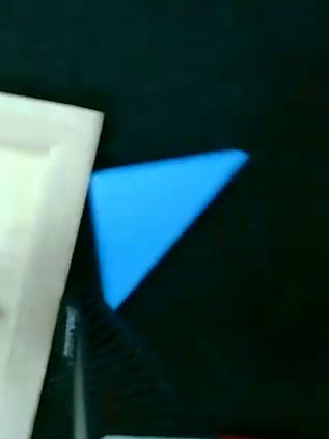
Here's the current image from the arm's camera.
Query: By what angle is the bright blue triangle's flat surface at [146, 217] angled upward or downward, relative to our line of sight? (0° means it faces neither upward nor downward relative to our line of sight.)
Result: 15° downward
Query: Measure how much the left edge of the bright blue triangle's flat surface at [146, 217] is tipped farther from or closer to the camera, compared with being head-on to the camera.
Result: 13° closer to the camera
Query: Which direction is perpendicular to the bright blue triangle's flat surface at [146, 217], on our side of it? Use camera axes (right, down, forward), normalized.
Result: [0.24, 0.26, -0.93]
